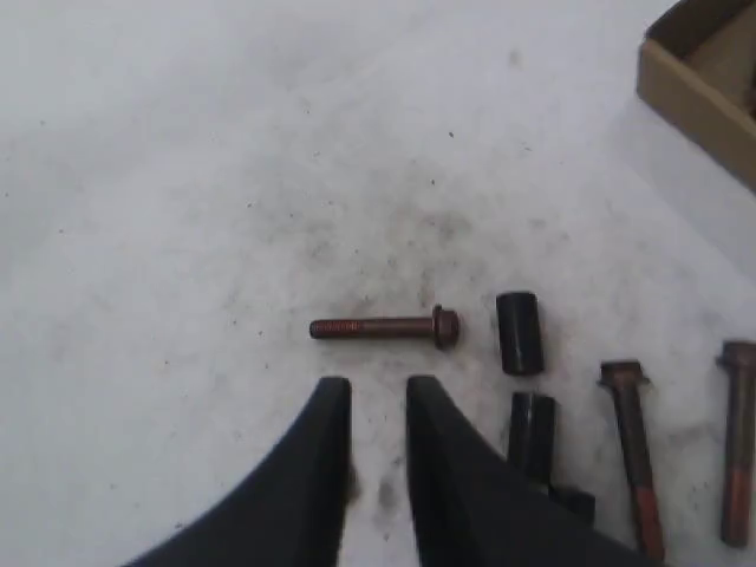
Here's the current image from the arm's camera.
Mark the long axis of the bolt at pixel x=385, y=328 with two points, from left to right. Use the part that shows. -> x=310, y=331 and x=460, y=325
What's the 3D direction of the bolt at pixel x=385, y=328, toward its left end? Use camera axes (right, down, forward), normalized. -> [-0.95, 0.06, 0.30]
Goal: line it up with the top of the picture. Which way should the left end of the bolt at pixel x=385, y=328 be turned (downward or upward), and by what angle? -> turn it 2° up
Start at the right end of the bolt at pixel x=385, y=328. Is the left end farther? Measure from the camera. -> yes
